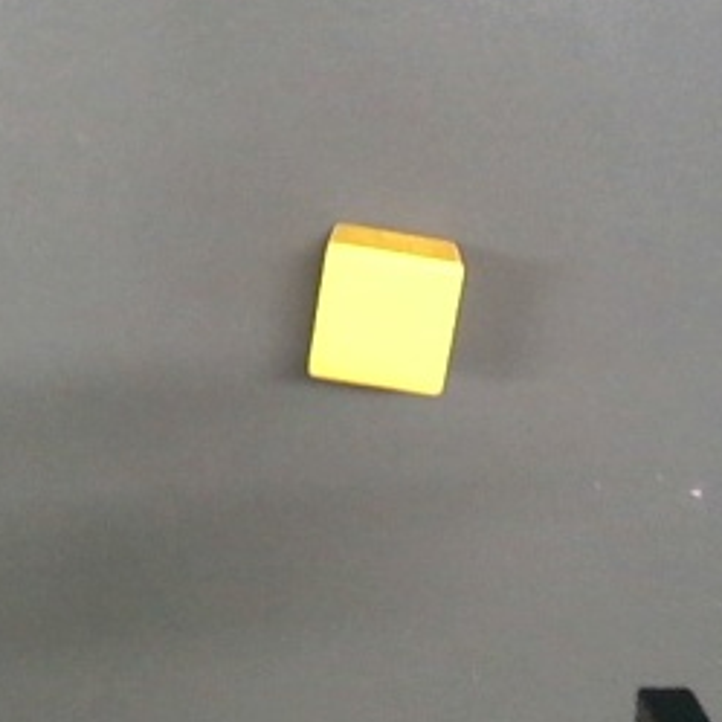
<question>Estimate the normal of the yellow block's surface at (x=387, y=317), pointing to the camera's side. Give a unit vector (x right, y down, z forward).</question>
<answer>x=-0.01, y=0.23, z=-0.97</answer>
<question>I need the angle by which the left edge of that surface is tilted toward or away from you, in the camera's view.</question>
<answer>1° toward me</answer>
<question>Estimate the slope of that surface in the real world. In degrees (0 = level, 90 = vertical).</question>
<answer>1°</answer>
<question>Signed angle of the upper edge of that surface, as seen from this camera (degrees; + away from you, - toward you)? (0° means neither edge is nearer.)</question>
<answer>-11</answer>
